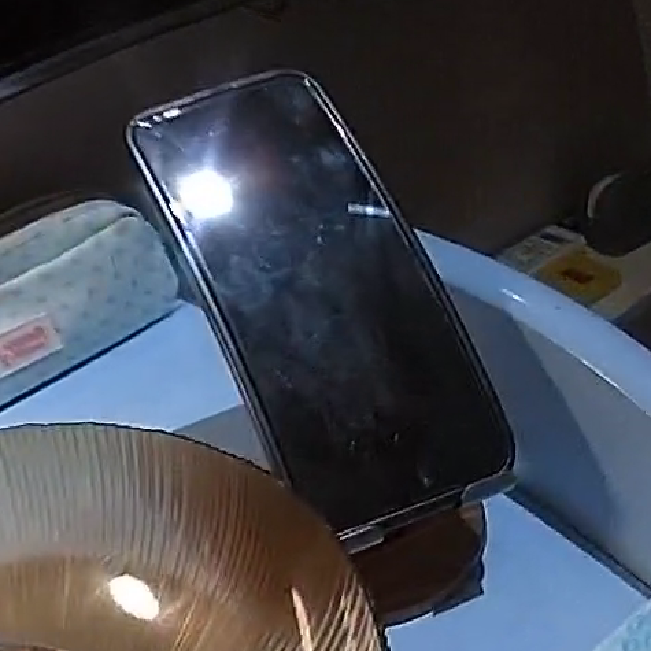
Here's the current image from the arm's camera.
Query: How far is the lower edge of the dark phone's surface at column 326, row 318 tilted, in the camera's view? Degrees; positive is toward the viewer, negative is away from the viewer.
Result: 25
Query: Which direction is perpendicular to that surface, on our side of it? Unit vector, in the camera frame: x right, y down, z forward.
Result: [0.11, -0.41, -0.91]
